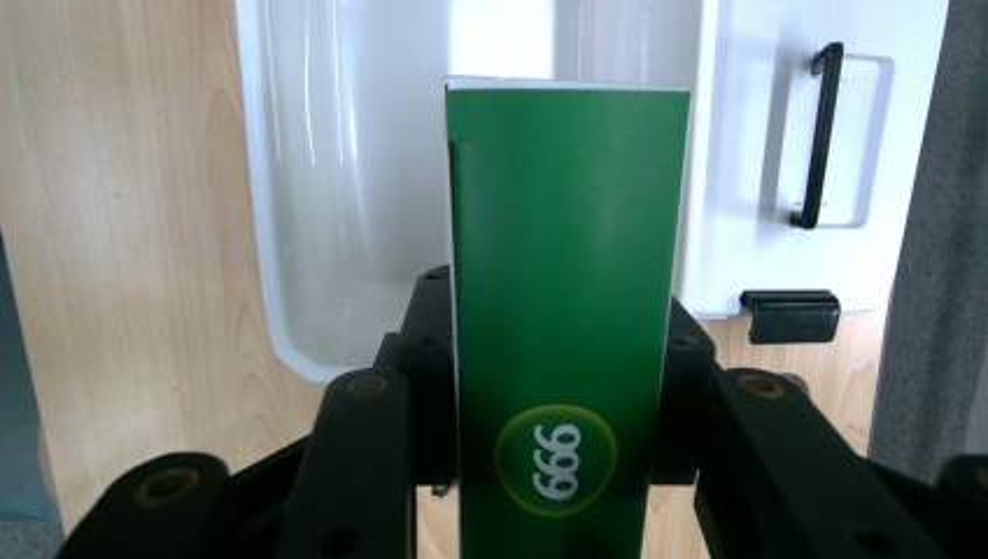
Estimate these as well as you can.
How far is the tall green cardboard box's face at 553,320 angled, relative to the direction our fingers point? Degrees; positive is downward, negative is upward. -1
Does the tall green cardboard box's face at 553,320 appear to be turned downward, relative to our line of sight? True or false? true
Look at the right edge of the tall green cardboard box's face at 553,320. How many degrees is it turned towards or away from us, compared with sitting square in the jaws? 1° away
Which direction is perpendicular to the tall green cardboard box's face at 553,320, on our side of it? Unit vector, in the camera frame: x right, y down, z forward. [0.02, 0.29, -0.96]
